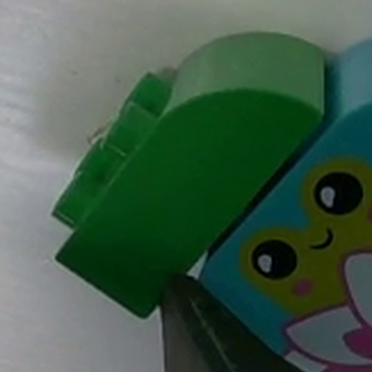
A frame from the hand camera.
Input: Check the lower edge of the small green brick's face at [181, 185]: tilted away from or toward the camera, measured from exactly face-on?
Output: Away
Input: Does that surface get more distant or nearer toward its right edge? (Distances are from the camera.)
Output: Nearer
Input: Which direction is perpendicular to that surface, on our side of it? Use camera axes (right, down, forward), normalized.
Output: (-0.25, 0.37, -0.89)
